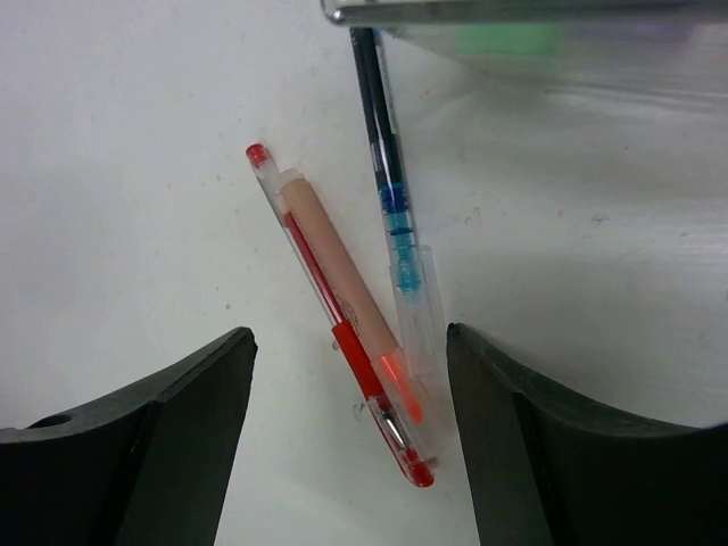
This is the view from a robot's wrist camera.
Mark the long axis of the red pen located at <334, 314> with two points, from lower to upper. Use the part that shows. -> <421, 489> and <251, 146>
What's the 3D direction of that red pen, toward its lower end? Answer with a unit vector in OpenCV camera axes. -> [0.45, 0.86, -0.22]
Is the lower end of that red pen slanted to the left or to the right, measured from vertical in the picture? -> To the right
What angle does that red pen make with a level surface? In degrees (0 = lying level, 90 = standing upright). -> 1°
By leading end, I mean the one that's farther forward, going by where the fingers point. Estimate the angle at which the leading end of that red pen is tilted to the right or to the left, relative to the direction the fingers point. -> 29° to the left
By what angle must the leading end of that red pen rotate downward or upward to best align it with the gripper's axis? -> Turn it 27° downward
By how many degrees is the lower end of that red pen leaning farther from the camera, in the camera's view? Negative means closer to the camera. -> -11
